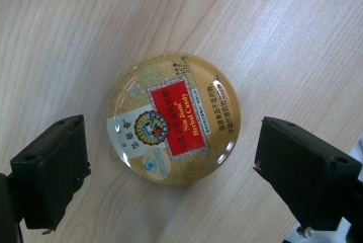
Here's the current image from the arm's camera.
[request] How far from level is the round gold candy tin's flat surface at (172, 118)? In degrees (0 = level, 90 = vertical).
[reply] 2 degrees
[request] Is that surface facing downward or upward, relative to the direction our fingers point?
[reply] upward
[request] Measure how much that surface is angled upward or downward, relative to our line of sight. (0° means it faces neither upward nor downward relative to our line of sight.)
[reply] 7 degrees downward
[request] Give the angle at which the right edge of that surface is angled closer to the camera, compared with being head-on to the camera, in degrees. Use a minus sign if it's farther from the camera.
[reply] -1
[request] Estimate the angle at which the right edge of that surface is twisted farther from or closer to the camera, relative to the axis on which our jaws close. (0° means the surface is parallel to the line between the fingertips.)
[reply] 4 degrees closer to the camera
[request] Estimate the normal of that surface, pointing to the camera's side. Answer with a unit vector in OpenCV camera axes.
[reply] x=0.06, y=0.14, z=-0.99
